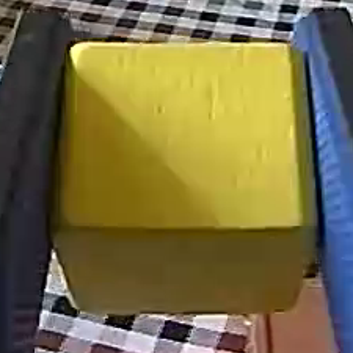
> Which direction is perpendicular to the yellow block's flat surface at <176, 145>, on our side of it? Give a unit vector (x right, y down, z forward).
x=0.02, y=-0.37, z=-0.93
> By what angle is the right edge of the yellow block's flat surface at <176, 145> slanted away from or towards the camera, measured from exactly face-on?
away by 1 degree
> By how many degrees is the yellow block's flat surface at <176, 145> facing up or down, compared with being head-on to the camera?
up by 23 degrees
